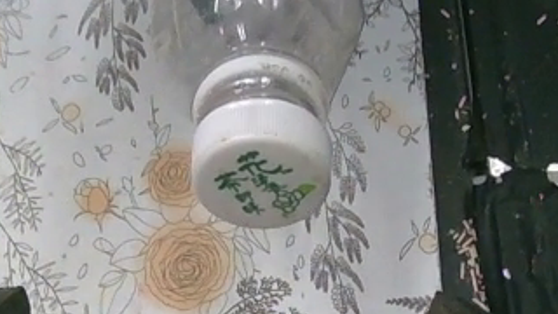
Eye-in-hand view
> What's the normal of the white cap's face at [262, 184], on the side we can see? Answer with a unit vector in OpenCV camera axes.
[-0.01, 0.66, -0.75]
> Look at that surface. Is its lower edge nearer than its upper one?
nope
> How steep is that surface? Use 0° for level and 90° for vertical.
65°
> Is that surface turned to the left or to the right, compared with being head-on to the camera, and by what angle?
2° to the left
